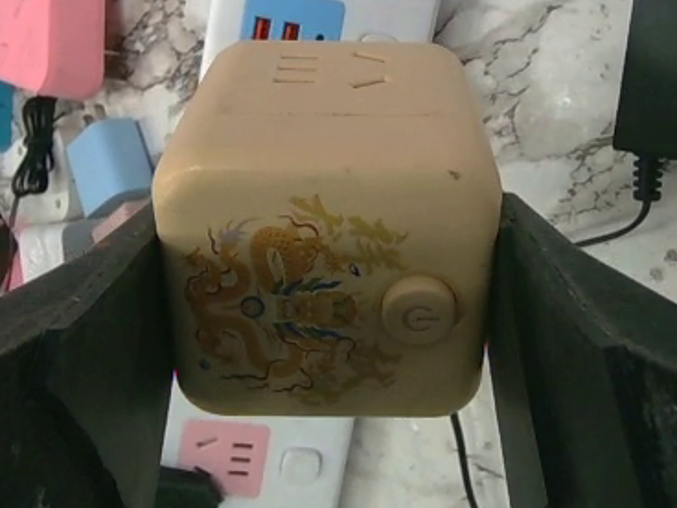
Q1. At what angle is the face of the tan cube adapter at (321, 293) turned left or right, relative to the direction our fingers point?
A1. 1° right.

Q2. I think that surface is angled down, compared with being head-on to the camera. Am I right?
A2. Yep.

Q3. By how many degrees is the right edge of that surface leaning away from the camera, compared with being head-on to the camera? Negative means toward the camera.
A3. -4

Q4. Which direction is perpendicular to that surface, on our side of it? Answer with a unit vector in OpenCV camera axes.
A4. [-0.03, 0.54, -0.84]

